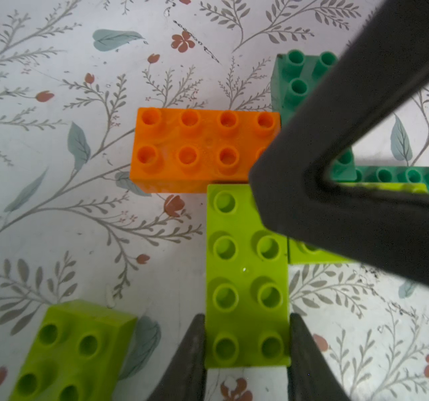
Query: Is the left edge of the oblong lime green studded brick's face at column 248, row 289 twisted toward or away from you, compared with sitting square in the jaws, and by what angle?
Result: 4 deg toward
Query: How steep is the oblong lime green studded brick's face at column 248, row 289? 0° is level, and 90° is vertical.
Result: 1 deg
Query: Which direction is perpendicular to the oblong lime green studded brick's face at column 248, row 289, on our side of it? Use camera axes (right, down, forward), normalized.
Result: (-0.09, -0.28, -0.95)
